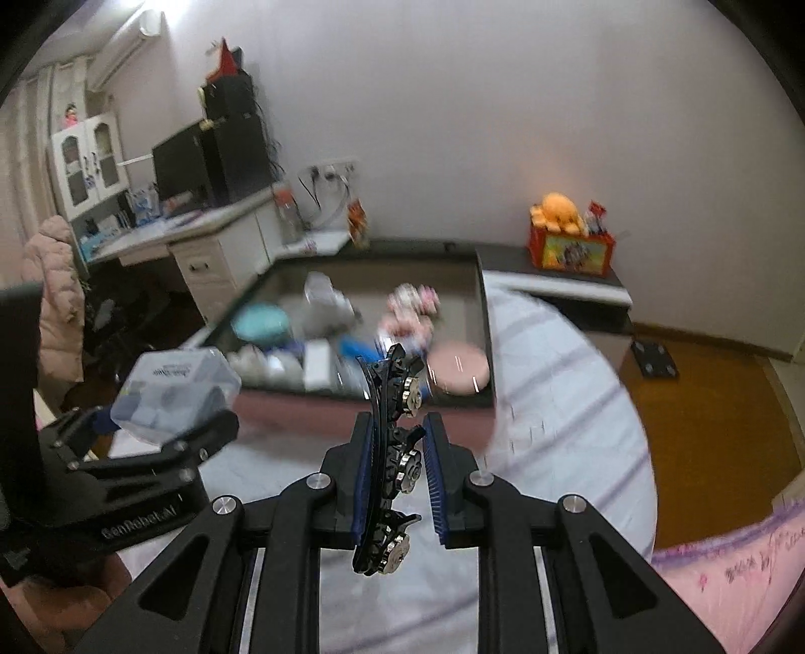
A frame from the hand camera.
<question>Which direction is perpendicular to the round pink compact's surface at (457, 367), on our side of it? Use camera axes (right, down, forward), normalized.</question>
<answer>[-0.08, -0.75, -0.65]</answer>
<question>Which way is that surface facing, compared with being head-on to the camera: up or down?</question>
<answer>up</answer>
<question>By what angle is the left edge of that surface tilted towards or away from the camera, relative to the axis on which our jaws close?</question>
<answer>6° away from the camera</answer>
